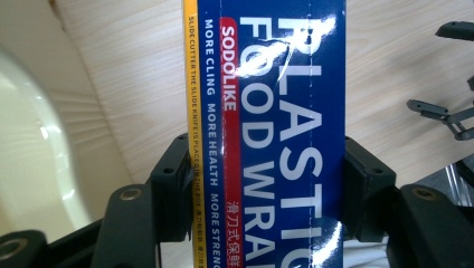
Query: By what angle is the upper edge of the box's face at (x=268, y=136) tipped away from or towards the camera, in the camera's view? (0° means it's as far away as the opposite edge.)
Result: Towards by 5 degrees
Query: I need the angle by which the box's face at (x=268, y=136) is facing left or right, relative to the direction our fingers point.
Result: Right by 3 degrees
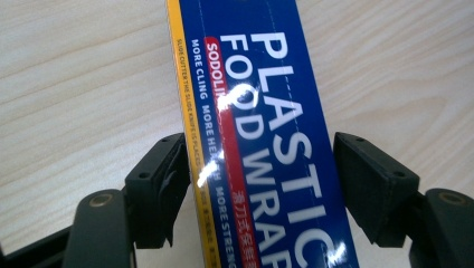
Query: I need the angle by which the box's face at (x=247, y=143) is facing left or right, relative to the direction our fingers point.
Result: Right by 7 degrees
